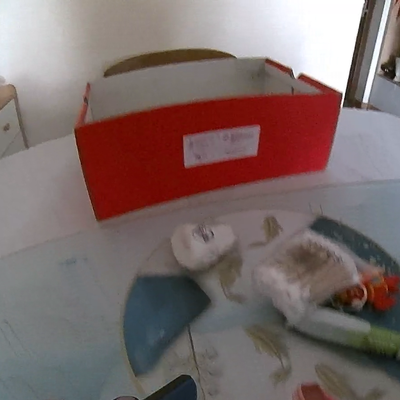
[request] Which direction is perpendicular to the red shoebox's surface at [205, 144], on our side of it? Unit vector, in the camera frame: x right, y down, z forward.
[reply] [0.28, 0.57, -0.77]
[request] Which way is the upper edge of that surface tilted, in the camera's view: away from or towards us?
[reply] towards
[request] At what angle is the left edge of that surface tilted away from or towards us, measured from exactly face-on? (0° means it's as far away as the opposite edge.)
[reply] 18° towards
